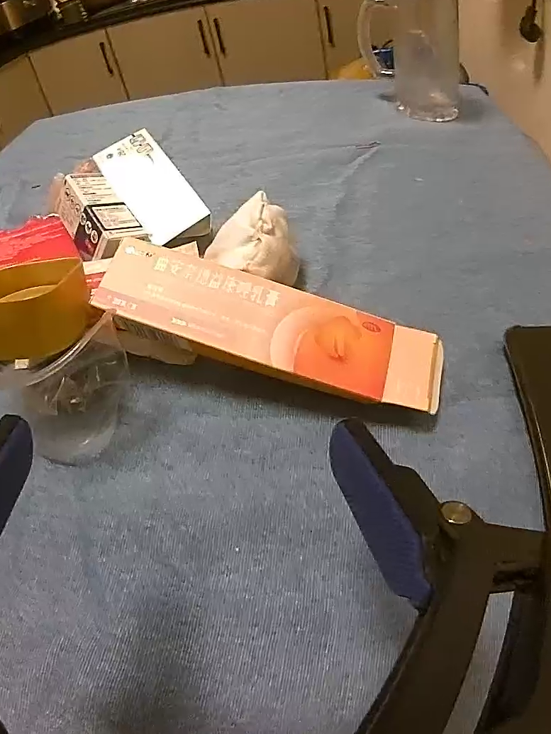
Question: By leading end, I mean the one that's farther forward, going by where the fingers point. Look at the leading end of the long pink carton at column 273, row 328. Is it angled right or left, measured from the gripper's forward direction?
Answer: left

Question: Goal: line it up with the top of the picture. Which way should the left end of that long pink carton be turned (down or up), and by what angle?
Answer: turn it down by 19°

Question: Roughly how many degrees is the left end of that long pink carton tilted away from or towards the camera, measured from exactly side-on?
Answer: away by 2°

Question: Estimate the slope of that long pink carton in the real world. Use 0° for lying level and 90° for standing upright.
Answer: 14°

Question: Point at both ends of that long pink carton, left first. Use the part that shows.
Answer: column 98, row 268 and column 445, row 389

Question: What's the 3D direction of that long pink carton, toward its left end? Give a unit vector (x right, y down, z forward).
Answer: x=-0.94, y=-0.34, z=0.00

